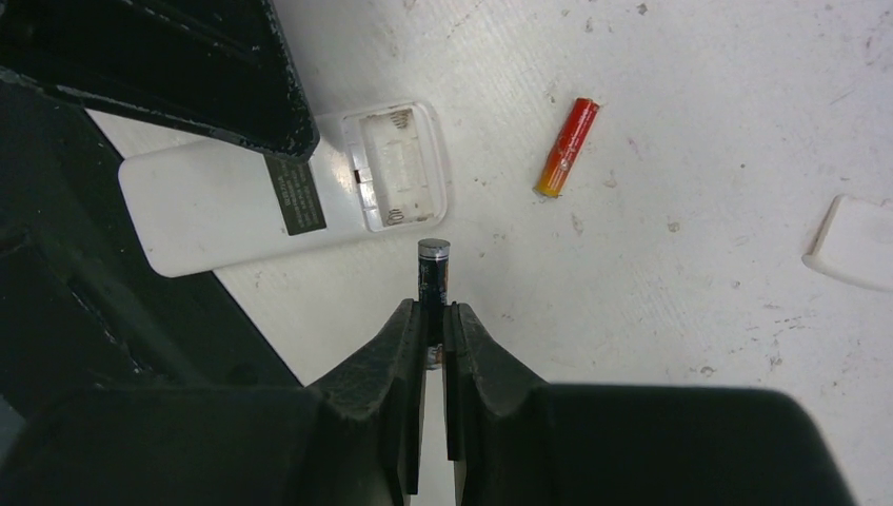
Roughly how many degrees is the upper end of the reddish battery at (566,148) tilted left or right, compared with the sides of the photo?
Right by 26°.
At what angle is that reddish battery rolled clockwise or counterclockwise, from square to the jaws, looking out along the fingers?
Clockwise by 27°.
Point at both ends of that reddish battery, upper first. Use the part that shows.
(589,99) and (544,194)
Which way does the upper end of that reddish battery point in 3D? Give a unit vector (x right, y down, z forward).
x=0.40, y=-0.89, z=-0.23
